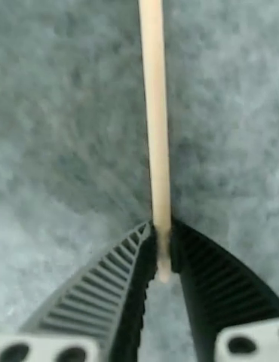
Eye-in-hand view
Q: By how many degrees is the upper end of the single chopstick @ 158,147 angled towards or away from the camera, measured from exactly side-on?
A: Towards by 21 degrees.
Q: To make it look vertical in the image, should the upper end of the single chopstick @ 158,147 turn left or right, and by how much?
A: Turn it right by 3 degrees.
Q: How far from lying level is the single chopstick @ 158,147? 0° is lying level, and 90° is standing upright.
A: 0 degrees.
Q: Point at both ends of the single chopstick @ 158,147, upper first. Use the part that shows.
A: 150,0 and 166,282
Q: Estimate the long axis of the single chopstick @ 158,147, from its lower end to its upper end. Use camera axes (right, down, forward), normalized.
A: x=-0.08, y=-0.91, z=-0.40
